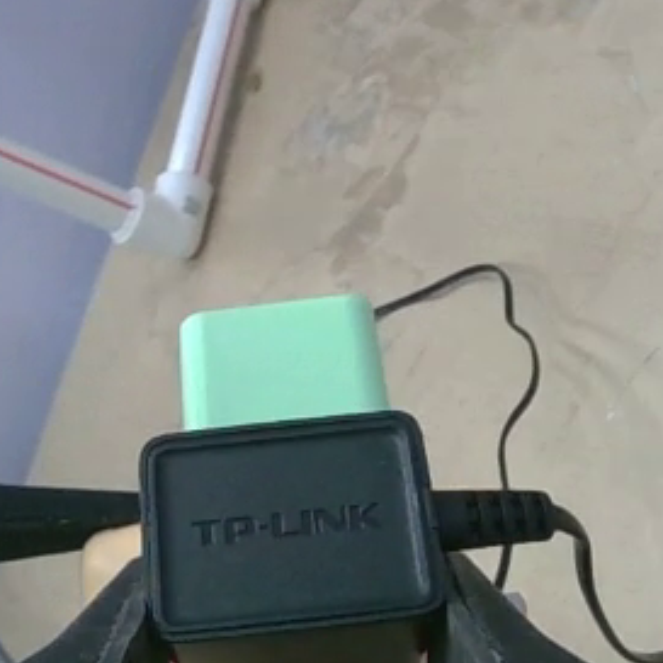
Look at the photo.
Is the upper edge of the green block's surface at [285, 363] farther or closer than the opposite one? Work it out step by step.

Normal (right, down, forward): x=0.03, y=-0.45, z=-0.89
Result: farther

